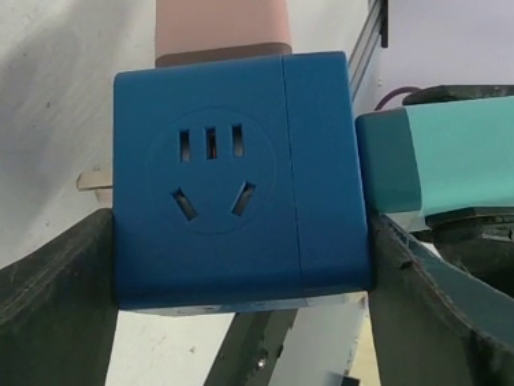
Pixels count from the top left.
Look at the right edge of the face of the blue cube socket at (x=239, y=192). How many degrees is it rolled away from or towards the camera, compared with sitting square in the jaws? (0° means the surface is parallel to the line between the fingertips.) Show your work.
Normal (right, down, forward): [-0.06, -0.26, -0.96]
Line between the fingertips: [1.00, 0.01, -0.02]
Result: 2° towards

